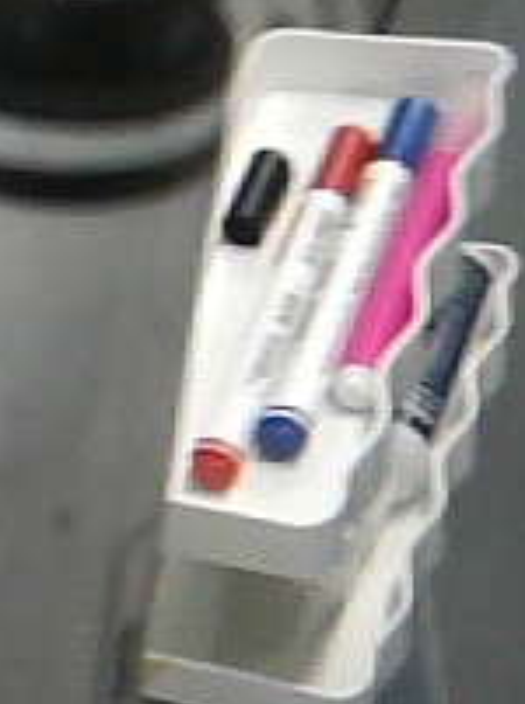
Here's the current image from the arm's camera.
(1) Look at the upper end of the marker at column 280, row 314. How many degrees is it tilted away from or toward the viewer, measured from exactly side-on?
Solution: away from the viewer by 40 deg
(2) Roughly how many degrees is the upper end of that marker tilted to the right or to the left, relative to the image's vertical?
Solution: to the right by 24 deg
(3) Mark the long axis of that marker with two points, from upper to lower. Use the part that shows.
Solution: column 363, row 129 and column 201, row 490
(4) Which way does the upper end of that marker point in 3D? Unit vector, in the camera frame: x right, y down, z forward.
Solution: [0.31, -0.72, 0.62]
